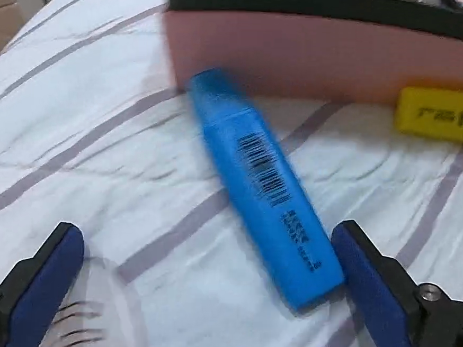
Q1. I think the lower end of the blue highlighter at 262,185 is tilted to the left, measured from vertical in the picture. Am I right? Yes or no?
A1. No.

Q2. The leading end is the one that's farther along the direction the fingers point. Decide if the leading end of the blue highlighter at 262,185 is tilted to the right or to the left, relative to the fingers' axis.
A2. Left.

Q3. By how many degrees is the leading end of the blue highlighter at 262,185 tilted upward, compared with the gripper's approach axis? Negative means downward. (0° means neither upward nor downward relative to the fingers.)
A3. 40

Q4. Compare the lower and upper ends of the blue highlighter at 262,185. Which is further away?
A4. Upper.

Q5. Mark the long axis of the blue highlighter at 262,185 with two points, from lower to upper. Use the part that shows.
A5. 321,299 and 200,73

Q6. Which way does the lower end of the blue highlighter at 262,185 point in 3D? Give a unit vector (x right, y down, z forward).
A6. x=0.41, y=0.82, z=-0.40

